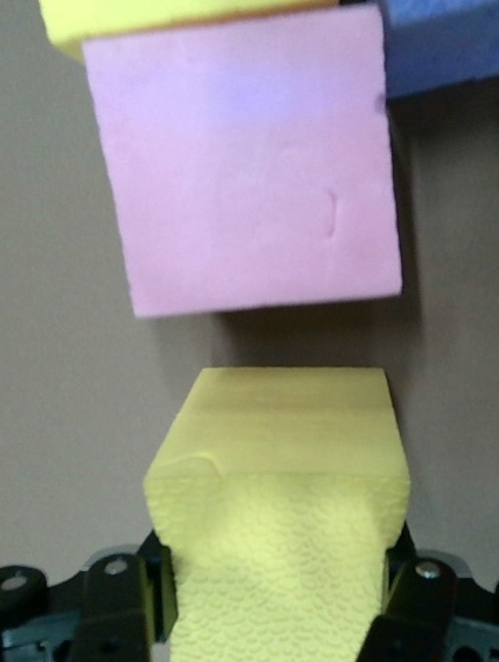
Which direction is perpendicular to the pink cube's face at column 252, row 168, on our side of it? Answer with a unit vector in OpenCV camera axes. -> [-0.17, 0.19, -0.97]
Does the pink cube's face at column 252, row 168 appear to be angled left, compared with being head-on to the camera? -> Yes.
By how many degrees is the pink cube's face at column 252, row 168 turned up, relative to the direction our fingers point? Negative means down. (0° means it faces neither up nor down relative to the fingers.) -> -6
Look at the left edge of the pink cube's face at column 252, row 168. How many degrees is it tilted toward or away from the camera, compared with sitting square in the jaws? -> Away by 2°.
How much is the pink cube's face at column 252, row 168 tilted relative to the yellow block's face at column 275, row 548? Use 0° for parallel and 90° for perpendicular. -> 7°.
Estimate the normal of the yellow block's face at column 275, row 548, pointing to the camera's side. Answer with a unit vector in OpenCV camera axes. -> [-0.12, 0.29, -0.95]
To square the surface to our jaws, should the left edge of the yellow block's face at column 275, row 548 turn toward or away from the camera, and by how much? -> 0°.
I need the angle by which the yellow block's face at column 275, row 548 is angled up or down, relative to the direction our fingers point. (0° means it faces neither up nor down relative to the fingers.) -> Down by 13°.
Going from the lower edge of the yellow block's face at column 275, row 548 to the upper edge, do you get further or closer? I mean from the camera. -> Closer.
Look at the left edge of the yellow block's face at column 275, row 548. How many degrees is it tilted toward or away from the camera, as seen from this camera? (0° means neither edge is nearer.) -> Away by 5°.
